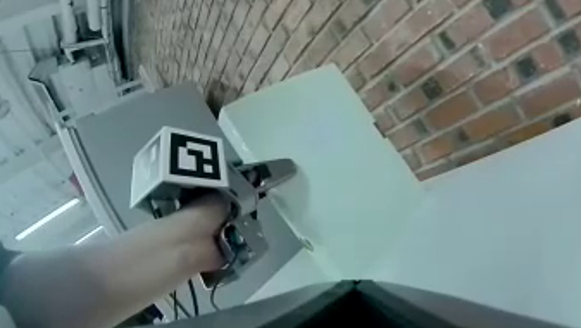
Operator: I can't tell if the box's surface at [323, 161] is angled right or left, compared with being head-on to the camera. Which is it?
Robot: Right
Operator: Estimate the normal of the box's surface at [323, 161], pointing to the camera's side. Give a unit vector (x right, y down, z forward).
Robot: (0.33, -0.31, -0.89)
